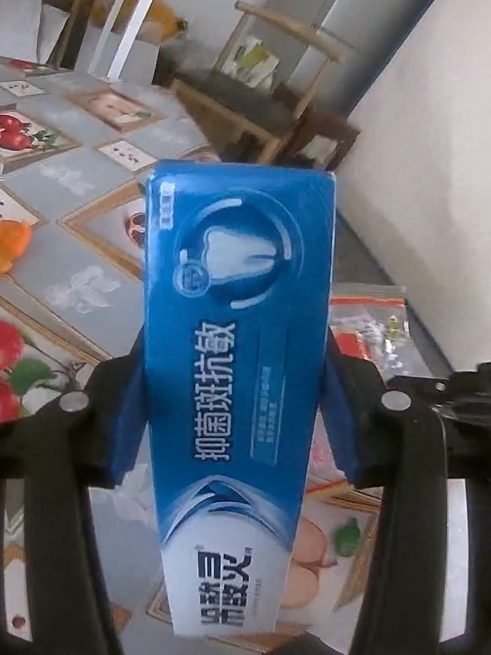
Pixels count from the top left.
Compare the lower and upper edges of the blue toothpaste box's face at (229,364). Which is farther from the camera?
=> lower
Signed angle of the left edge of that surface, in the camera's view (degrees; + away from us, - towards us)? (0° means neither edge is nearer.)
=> -3
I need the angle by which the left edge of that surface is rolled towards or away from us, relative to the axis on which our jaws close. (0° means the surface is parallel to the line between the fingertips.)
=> towards by 3 deg
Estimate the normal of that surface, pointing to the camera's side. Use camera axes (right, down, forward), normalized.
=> [0.09, 0.29, -0.95]
